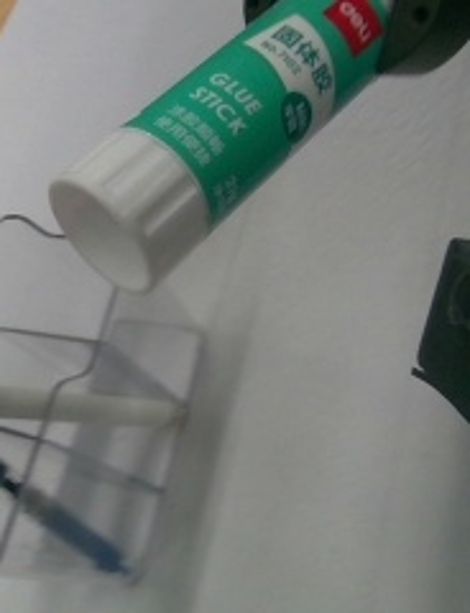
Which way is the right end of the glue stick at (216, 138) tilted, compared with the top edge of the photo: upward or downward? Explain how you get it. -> Ends: right (385, 1); left (78, 251)
Result: up
